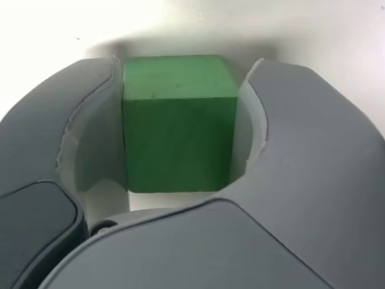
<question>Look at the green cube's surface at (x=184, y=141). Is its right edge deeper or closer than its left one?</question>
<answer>Deeper.</answer>
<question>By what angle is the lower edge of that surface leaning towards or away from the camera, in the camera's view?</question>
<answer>Away from the camera by 27°.</answer>
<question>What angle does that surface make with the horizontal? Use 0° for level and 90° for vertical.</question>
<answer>6°.</answer>
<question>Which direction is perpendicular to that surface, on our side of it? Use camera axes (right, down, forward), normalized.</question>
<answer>[0.16, 0.46, -0.87]</answer>
